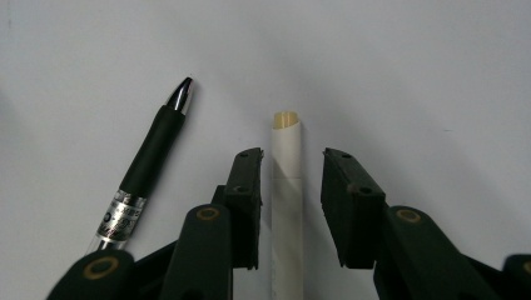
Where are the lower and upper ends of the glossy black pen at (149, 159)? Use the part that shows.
(105, 251) and (189, 78)
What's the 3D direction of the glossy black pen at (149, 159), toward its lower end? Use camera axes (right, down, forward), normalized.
[-0.38, 0.91, -0.17]
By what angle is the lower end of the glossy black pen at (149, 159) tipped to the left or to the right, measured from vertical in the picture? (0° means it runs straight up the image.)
26 deg to the left
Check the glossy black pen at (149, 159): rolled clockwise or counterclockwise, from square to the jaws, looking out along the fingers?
clockwise
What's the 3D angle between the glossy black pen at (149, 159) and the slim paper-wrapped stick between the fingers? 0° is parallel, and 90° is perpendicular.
22 deg
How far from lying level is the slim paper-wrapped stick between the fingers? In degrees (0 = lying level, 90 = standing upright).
1 deg
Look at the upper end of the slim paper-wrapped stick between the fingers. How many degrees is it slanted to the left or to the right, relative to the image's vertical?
0 deg
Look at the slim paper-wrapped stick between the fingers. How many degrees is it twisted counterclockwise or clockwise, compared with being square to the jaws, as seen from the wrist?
0 deg
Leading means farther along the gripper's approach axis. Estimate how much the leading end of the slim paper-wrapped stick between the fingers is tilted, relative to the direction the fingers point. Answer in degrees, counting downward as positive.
-64
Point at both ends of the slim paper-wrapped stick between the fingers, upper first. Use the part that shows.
(286, 111) and (287, 299)
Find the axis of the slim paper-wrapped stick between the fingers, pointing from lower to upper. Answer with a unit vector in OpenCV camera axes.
[0.01, -0.99, 0.14]
